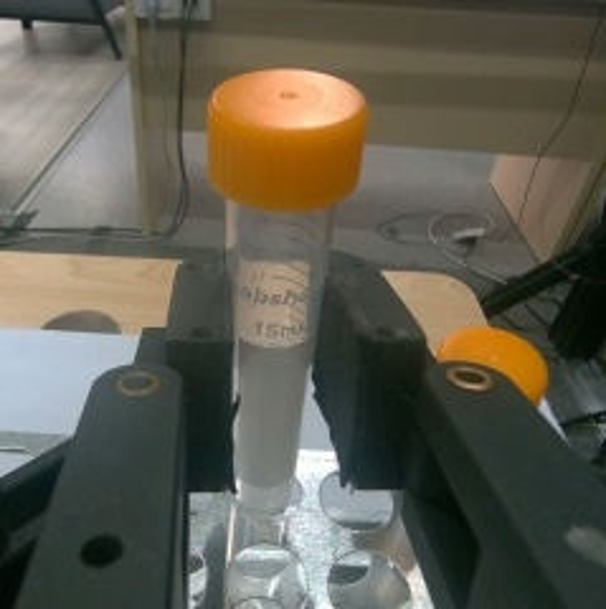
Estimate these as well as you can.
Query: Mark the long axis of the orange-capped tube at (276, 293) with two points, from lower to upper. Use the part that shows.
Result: (262, 513) and (290, 69)
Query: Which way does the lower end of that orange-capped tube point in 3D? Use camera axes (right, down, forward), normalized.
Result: (-0.08, 0.69, 0.71)
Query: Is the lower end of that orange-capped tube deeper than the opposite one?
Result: yes
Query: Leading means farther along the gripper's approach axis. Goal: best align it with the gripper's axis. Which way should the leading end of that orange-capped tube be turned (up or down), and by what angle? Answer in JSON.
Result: {"turn": "up", "degrees": 62}
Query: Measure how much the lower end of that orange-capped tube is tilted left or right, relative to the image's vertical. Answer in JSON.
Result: {"direction": "left", "degrees": 4}
